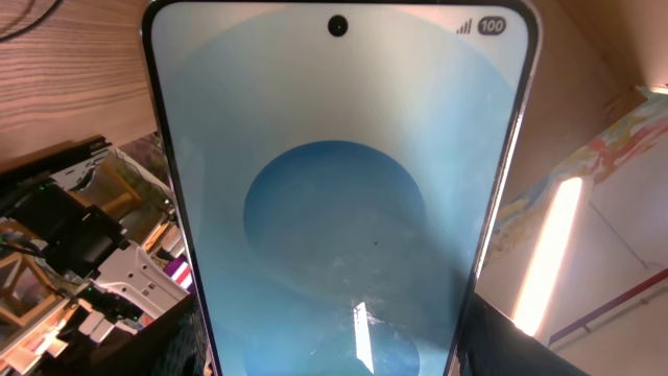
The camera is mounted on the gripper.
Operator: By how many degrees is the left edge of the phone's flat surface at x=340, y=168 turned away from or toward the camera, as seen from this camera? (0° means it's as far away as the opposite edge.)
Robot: 1° away from the camera
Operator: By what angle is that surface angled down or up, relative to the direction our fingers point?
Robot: 3° up
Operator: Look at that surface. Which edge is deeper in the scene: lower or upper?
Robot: the lower edge
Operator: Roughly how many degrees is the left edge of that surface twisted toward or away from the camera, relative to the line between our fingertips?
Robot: 2° away from the camera
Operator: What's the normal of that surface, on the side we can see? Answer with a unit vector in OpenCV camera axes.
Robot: x=-0.04, y=0.39, z=-0.92
